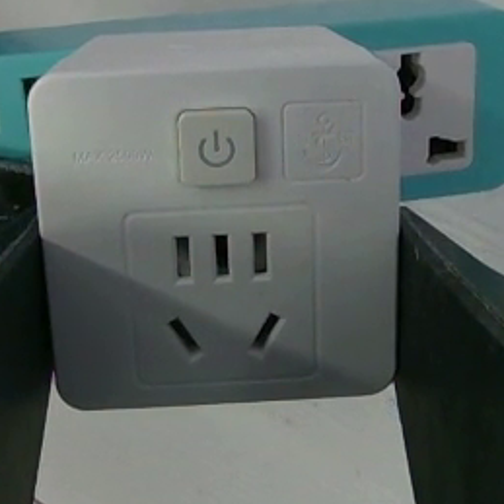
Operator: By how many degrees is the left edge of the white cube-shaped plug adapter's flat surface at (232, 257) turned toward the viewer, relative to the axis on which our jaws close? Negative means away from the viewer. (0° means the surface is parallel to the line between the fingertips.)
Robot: 2
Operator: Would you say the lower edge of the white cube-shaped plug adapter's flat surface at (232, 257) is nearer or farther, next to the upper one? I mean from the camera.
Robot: farther
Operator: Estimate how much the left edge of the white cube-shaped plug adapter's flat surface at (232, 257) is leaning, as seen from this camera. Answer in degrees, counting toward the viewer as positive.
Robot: 2
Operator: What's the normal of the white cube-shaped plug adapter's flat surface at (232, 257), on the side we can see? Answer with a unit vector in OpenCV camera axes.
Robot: [0.06, 0.32, -0.94]
